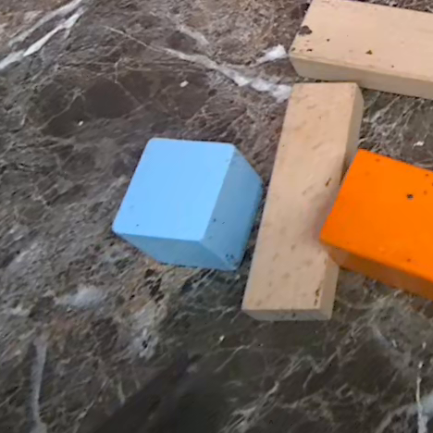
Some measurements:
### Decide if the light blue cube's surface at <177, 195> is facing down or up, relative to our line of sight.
Up

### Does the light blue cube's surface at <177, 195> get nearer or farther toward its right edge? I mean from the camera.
Nearer

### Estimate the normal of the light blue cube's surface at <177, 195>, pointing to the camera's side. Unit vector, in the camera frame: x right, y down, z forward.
[-0.39, -0.34, -0.85]

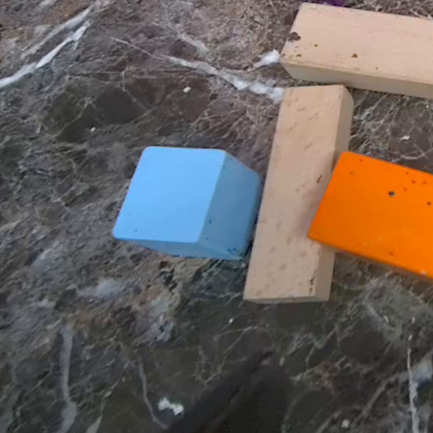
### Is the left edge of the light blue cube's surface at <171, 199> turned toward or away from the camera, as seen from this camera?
Away

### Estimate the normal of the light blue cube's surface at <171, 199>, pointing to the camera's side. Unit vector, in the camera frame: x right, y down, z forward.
[-0.50, -0.25, -0.83]

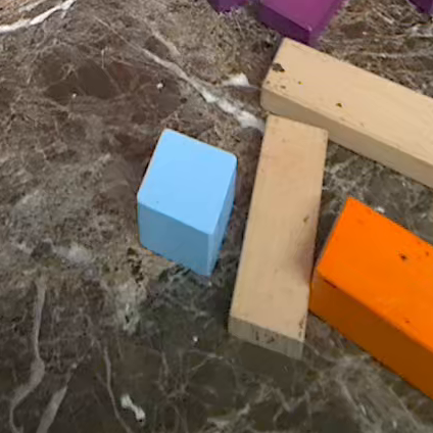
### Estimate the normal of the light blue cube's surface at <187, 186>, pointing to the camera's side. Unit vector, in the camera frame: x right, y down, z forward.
[0.03, -0.44, -0.90]

